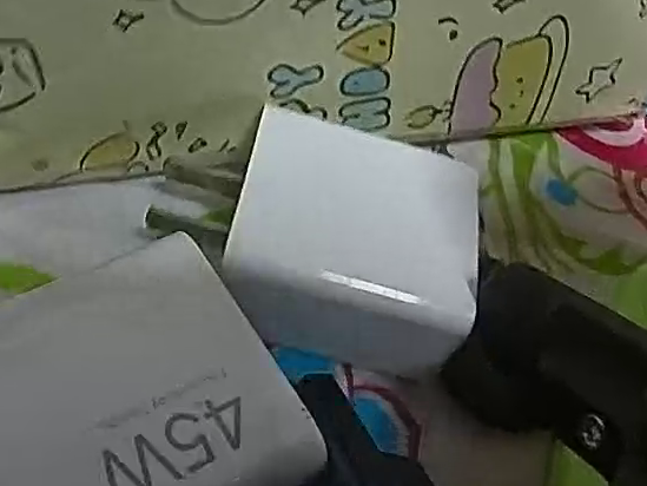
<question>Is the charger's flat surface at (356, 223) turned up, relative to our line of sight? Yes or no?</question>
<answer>Yes.</answer>
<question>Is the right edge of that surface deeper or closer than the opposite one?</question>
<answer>Deeper.</answer>
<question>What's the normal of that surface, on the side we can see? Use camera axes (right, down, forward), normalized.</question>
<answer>x=0.26, y=-0.53, z=-0.81</answer>
